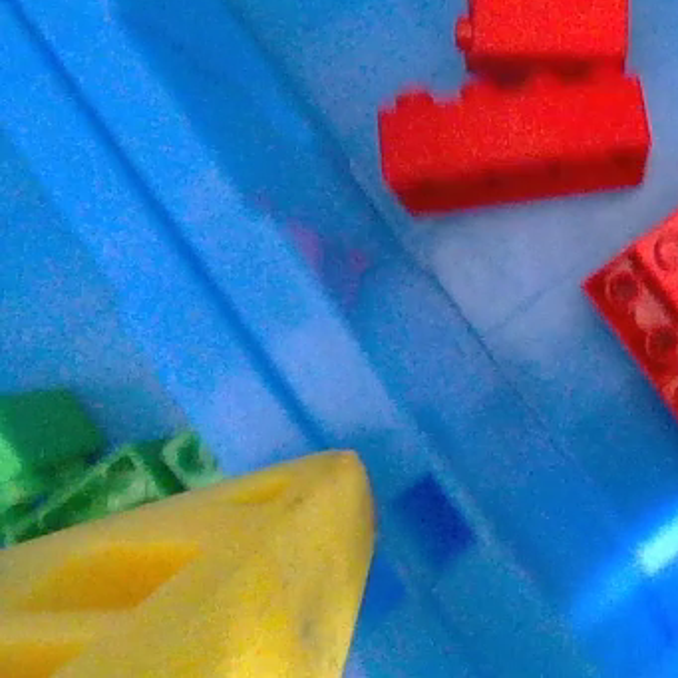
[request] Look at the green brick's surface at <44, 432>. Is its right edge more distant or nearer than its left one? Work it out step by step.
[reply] Normal (right, down, forward): (0.78, -0.58, -0.24)
Result: More distant.
